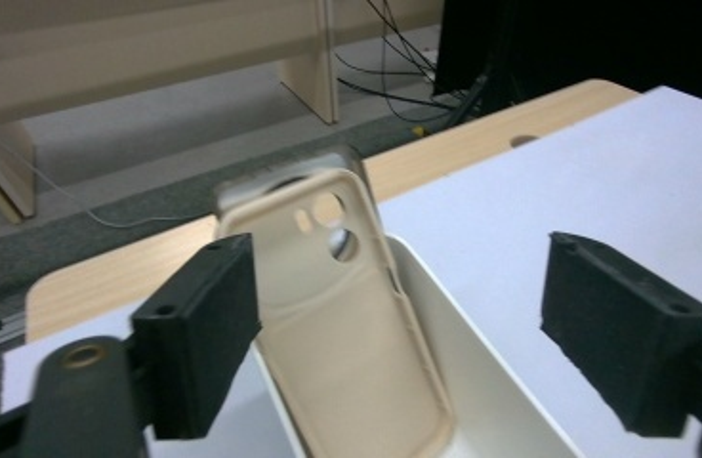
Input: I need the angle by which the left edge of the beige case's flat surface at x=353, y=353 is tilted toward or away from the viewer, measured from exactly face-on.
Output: 27 deg toward.
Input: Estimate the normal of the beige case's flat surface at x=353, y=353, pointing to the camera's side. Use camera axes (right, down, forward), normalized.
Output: (0.44, -0.06, -0.90)
